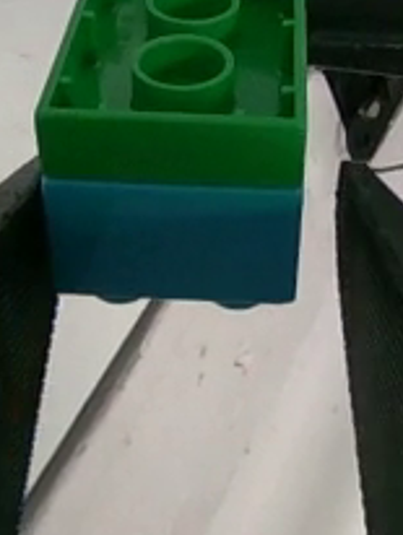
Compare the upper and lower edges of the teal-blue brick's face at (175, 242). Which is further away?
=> lower
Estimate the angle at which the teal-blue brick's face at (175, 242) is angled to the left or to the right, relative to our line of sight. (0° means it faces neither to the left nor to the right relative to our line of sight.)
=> left by 9 degrees
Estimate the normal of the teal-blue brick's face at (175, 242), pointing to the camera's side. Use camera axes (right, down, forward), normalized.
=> (-0.09, 0.70, -0.71)
